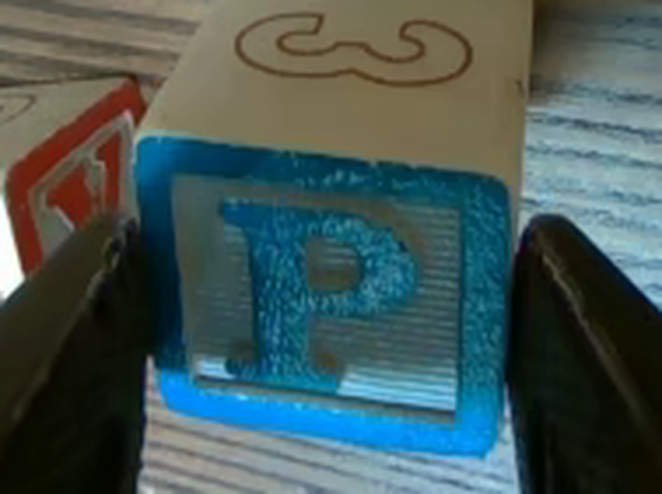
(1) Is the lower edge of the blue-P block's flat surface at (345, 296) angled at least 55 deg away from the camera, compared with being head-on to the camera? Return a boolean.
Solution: false
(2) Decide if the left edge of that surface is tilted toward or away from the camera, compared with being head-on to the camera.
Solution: away
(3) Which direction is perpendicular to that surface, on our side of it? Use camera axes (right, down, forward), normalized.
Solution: (-0.18, 0.59, -0.79)
